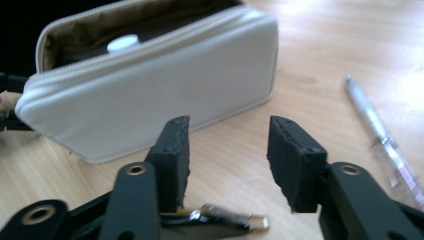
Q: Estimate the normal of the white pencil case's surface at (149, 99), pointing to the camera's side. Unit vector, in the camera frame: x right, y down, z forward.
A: x=0.36, y=0.75, z=-0.56
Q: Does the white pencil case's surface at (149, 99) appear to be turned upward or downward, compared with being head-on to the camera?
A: Down.
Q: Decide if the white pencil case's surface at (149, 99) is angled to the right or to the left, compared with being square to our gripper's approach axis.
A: Right.
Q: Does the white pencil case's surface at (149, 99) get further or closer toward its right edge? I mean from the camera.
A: Further.
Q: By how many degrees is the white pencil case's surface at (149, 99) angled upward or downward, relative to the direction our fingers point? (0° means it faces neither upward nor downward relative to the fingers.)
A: Down by 35°.
